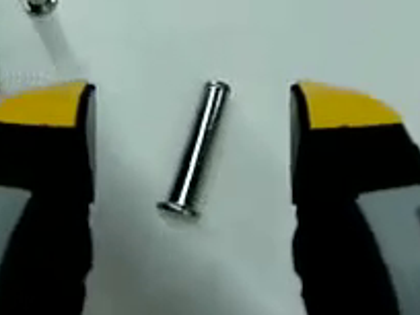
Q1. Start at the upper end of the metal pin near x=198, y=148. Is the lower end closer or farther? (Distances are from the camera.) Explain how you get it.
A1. Ends: lower x=176, y=214; upper x=218, y=80
Axis, upper to lower (right, down, forward): (-0.25, 0.93, -0.27)
Result: Closer

